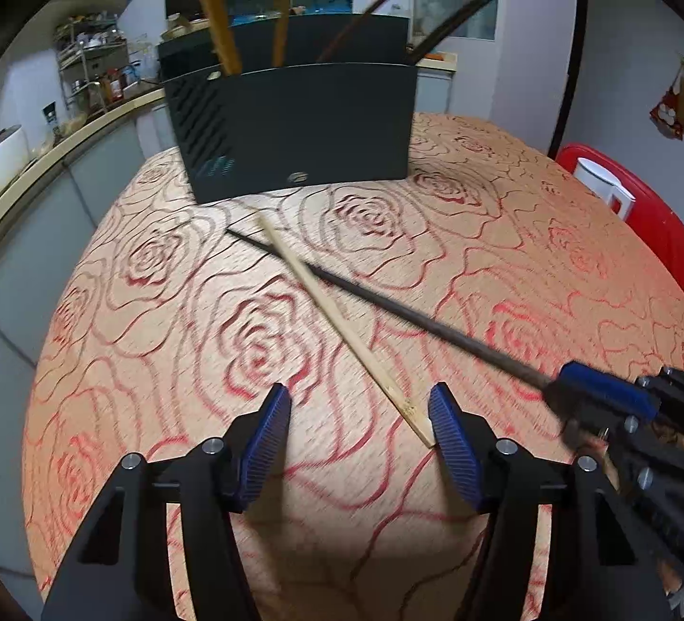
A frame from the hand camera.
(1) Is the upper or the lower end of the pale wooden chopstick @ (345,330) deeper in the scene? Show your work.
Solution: Ends: upper (257,215); lower (435,444)
Axis, lower to upper (right, down, forward): (-0.53, -0.65, 0.55)
Result: the upper end
